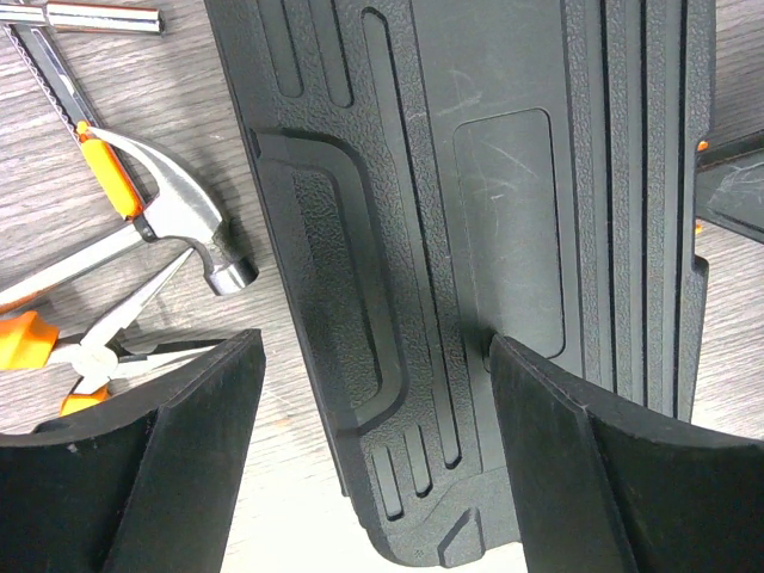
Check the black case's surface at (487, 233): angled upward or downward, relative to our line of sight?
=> Down.
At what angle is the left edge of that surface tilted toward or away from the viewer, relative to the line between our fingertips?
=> 9 degrees toward.
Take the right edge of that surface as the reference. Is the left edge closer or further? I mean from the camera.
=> Closer.
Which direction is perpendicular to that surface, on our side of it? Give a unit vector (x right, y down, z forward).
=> [0.17, 0.29, -0.94]
